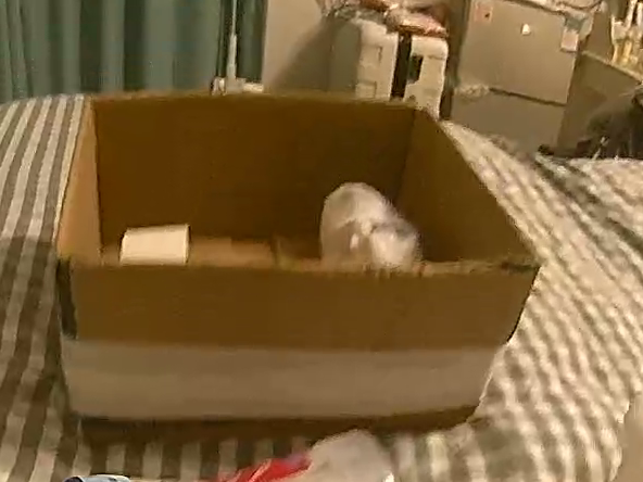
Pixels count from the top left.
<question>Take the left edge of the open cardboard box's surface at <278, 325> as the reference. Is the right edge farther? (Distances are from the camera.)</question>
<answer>Yes</answer>
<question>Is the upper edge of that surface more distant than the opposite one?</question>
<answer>No</answer>
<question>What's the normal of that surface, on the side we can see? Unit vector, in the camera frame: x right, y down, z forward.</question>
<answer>x=0.22, y=0.53, z=-0.82</answer>
